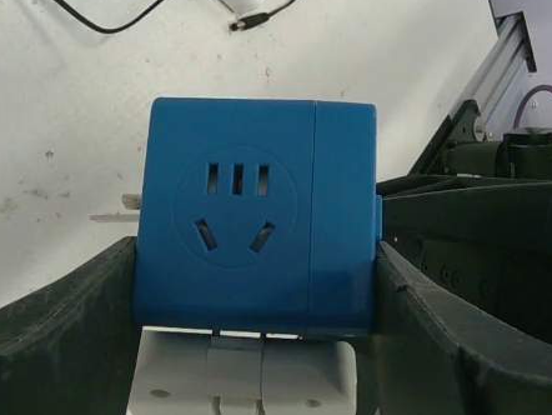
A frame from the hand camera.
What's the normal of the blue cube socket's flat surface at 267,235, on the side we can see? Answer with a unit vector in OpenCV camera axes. (-0.05, -0.26, -0.96)
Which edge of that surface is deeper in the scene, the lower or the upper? upper
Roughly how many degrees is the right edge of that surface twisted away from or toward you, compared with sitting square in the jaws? toward by 2°
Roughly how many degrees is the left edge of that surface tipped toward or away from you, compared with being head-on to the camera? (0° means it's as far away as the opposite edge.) away by 4°
